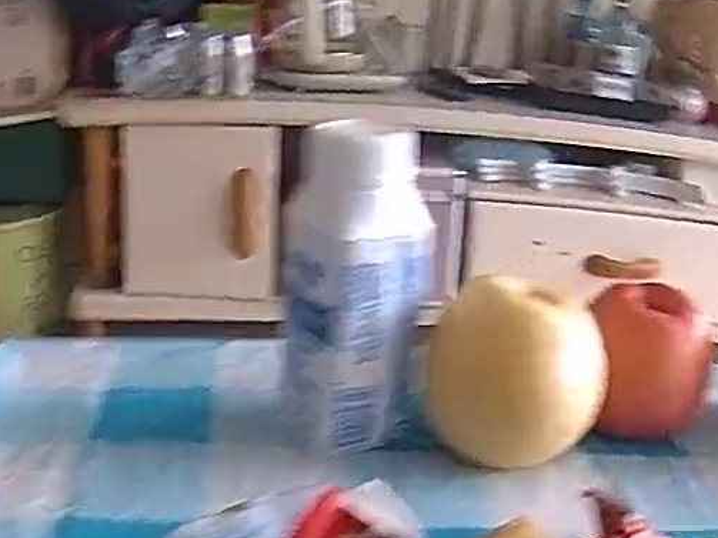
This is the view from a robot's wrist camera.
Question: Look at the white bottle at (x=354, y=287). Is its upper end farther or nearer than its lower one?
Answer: Nearer

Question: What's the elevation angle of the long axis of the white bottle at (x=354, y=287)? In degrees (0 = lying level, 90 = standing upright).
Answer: 86°

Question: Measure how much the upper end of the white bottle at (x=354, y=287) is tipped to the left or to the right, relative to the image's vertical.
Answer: 6° right

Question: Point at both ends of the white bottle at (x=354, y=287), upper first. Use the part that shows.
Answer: (x=370, y=122) and (x=333, y=453)

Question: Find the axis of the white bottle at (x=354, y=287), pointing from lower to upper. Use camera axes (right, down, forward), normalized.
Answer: [0.12, -0.96, -0.25]

